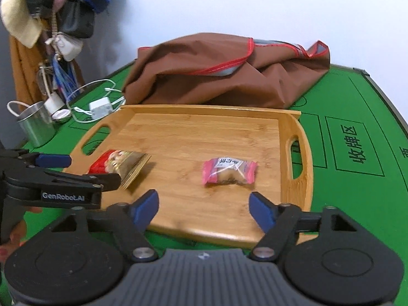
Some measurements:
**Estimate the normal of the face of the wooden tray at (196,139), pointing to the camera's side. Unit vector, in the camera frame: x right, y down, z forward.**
[-0.11, -0.75, -0.66]

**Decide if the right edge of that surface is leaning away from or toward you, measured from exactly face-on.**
toward me

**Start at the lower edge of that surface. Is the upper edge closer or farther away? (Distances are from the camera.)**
farther away

